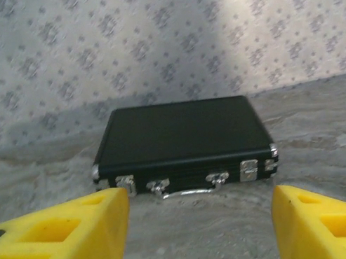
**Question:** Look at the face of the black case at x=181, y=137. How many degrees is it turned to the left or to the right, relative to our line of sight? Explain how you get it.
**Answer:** Normal (right, down, forward): (-0.11, -0.82, -0.56)
Result: 10° to the left

